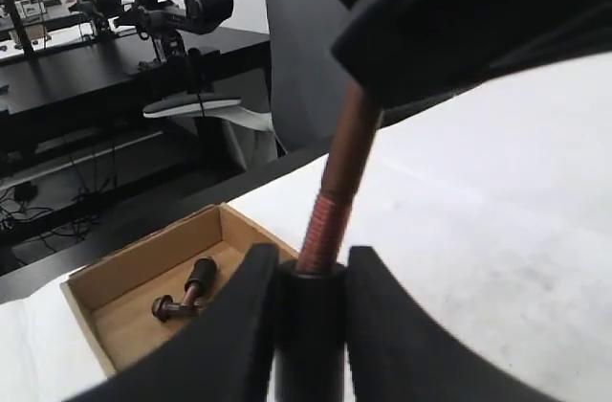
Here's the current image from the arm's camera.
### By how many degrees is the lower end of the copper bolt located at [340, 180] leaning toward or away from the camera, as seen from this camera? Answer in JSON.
{"direction": "away", "degrees": 24}

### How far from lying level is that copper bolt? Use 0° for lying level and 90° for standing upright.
67°.

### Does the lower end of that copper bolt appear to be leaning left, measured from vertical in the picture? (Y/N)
Y

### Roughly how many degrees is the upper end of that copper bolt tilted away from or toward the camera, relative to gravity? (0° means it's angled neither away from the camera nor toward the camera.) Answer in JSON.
{"direction": "away", "degrees": 3}

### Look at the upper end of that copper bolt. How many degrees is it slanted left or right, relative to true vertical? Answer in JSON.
{"direction": "right", "degrees": 23}

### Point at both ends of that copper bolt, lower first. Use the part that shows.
[311, 275] and [369, 86]

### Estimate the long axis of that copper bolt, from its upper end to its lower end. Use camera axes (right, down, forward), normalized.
(-0.24, 0.86, 0.45)

